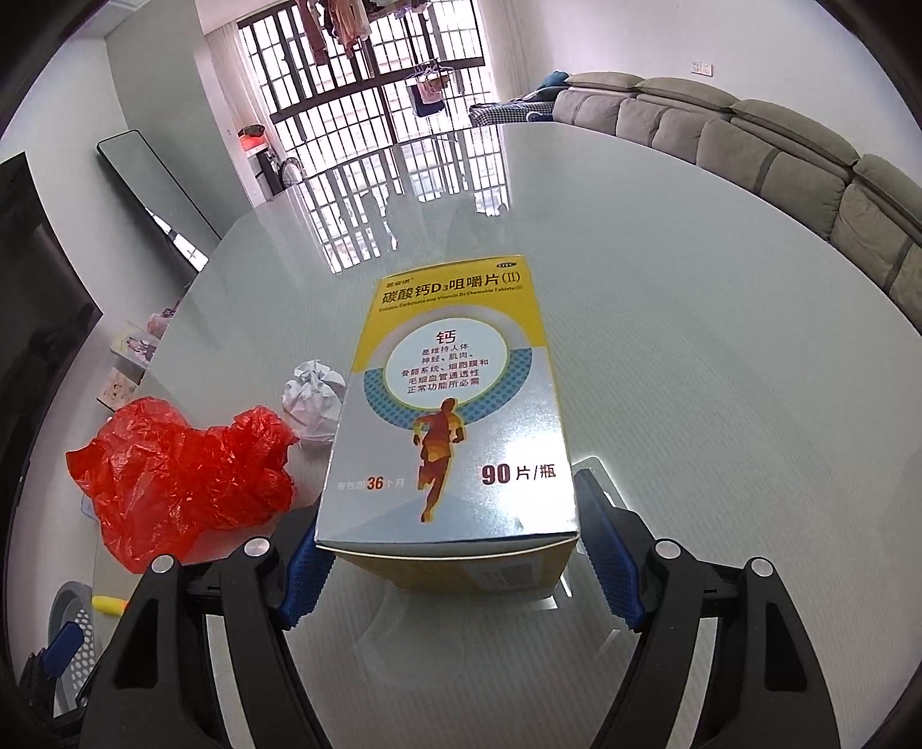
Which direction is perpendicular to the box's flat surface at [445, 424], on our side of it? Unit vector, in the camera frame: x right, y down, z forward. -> (-0.19, -0.64, -0.75)
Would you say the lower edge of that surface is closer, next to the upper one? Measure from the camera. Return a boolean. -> true
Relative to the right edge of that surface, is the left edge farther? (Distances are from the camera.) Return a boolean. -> true
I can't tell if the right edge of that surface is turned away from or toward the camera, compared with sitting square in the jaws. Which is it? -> toward
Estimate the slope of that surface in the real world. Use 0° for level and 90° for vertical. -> 2 deg
